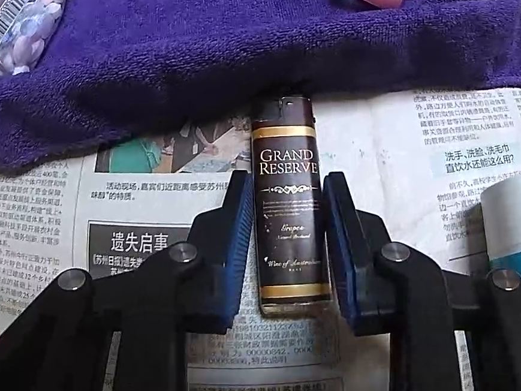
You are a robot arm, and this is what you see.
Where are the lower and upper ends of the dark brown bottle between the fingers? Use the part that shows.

296,314 and 280,96

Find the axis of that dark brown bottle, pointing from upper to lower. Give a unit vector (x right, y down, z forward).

x=0.04, y=0.97, z=-0.24

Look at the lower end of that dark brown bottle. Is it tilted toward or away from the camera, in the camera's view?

toward

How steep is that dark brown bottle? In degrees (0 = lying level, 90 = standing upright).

2 deg

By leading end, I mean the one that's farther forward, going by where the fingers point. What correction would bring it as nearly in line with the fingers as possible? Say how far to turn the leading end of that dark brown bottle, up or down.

turn it 44 deg down

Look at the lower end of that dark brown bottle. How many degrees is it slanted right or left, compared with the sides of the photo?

4 deg right

